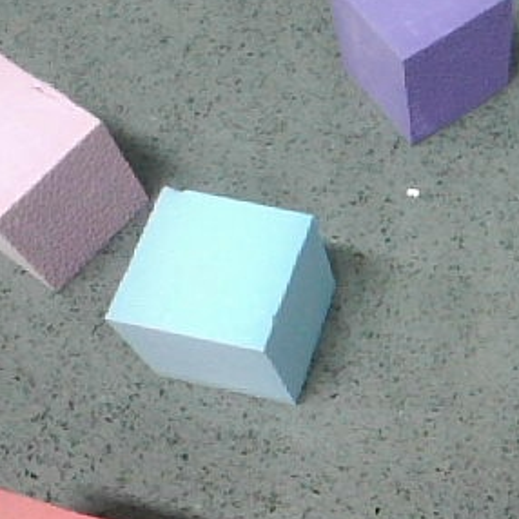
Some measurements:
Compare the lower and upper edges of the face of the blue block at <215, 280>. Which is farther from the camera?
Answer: The upper edge.
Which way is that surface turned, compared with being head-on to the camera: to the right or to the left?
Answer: To the left.
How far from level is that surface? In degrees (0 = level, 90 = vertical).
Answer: 1 degree.
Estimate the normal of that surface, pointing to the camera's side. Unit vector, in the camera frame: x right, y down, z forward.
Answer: (-0.21, -0.47, -0.86)
